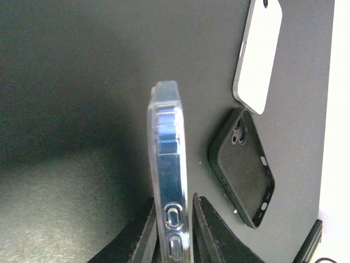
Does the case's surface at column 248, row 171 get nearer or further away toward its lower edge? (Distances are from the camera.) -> Further away
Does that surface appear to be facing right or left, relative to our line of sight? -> Right
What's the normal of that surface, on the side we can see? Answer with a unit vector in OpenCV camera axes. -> [0.68, 0.10, -0.73]
